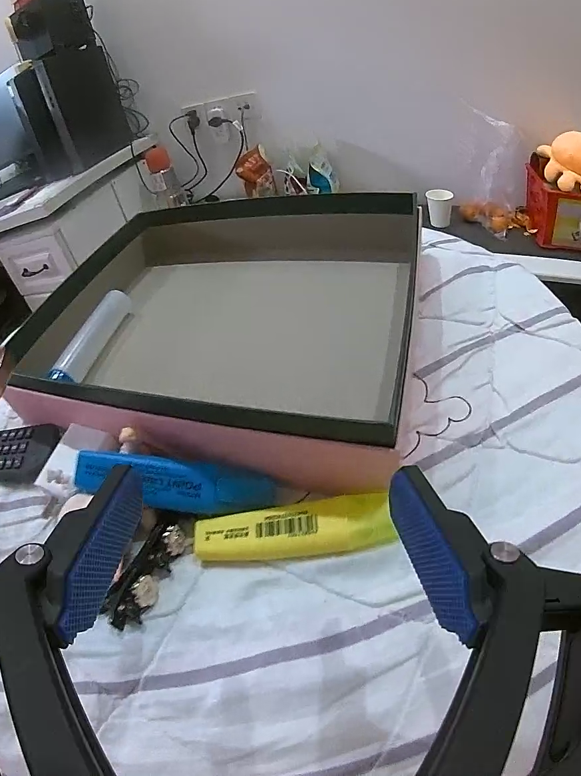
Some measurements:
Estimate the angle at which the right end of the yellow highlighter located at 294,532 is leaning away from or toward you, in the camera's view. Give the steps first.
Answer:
Ends: right 393,514; left 193,543
Axis, left to right (right, down, forward): x=0.97, y=-0.20, z=-0.12
Result: 11° toward
